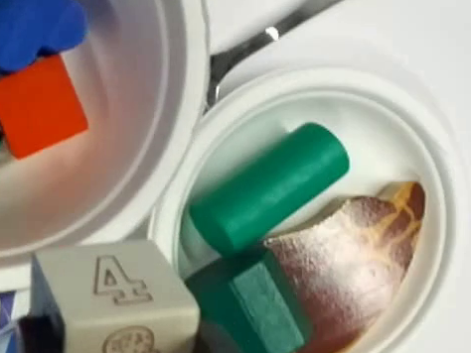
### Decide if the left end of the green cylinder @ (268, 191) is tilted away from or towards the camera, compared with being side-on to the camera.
towards

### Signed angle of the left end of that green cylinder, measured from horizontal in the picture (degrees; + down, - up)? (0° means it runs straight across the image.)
36

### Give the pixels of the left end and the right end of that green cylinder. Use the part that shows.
(203, 238) and (338, 139)

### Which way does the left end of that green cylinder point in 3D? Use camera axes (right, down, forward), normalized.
(-0.73, 0.56, -0.39)

